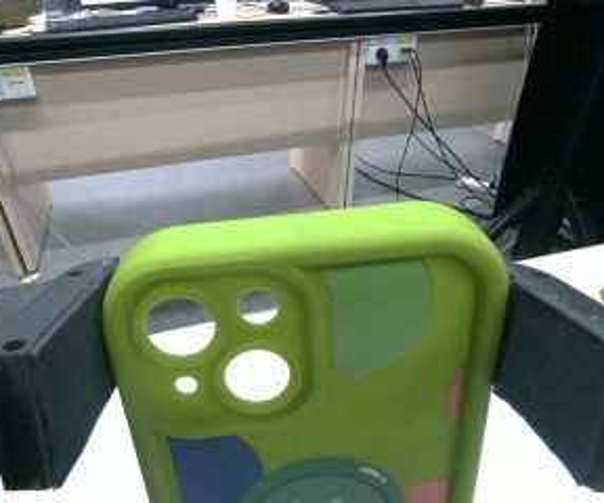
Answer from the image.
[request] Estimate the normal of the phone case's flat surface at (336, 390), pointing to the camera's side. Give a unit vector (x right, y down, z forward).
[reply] (0.13, 0.37, -0.92)
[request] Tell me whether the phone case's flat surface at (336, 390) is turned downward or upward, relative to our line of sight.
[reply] Downward
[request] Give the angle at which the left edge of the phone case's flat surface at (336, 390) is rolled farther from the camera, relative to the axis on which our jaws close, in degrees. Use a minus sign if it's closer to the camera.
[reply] -3
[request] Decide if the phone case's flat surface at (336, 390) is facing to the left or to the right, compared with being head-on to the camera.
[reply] To the right
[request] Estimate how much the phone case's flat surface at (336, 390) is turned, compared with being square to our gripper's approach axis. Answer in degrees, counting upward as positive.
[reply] -4
